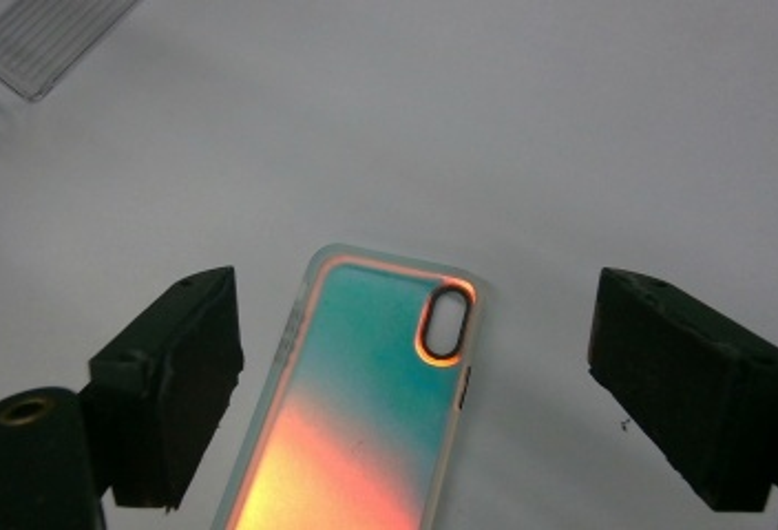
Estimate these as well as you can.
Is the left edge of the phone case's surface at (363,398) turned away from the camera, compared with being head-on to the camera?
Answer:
Yes.
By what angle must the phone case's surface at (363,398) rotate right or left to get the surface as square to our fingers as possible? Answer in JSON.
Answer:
{"turn": "right", "degrees": 16}
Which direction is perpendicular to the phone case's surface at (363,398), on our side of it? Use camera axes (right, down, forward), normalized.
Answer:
(-0.18, -0.38, -0.91)
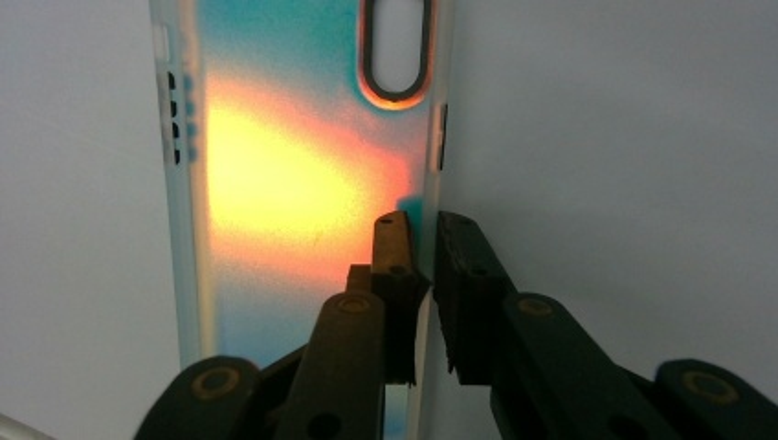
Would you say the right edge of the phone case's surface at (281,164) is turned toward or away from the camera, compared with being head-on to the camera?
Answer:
Toward.
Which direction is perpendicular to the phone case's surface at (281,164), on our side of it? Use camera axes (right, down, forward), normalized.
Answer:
(-0.17, 0.24, -0.96)
